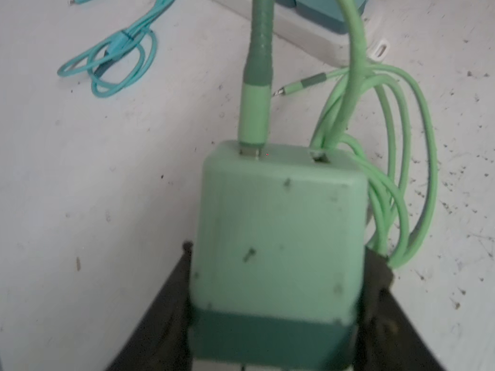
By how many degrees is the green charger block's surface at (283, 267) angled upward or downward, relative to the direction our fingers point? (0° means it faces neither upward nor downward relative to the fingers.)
29° up
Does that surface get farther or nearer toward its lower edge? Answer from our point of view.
farther
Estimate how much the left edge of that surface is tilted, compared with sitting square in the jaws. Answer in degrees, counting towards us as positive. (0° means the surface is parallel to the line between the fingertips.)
-3
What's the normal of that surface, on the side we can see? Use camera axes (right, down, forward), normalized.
(-0.10, 0.26, -0.96)
